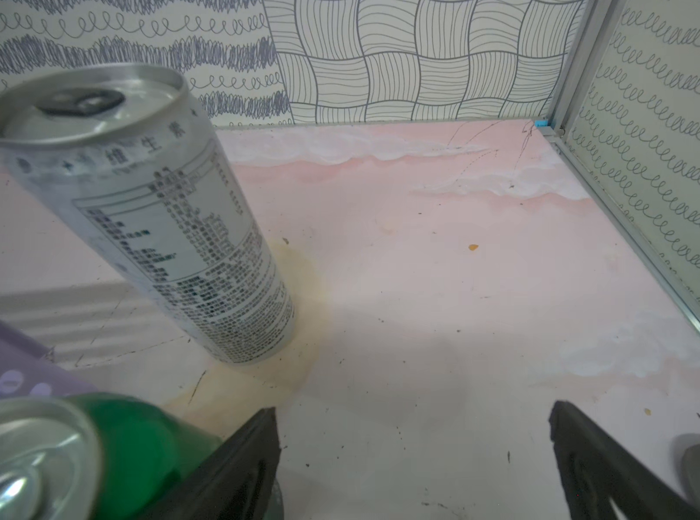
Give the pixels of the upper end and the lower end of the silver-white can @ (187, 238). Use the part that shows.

(68, 70) and (271, 355)

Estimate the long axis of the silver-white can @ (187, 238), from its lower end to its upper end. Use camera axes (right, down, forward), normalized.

(-0.13, -0.66, -0.74)

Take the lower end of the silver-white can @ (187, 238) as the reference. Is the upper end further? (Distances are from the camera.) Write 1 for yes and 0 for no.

0

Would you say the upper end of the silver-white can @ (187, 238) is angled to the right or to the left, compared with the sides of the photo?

to the left

